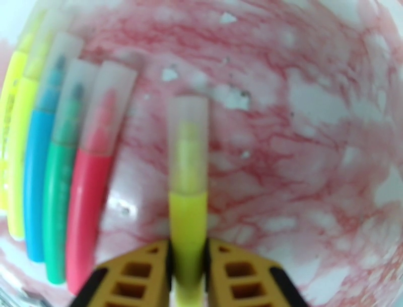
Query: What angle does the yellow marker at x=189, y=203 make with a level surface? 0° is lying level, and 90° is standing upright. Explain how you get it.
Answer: Ends: lower x=187, y=306; upper x=190, y=95
Axis, upper to lower (right, down, forward): (-0.02, 0.99, 0.14)
Up: (0.03, 0.17, -0.98)
Result: 2°.
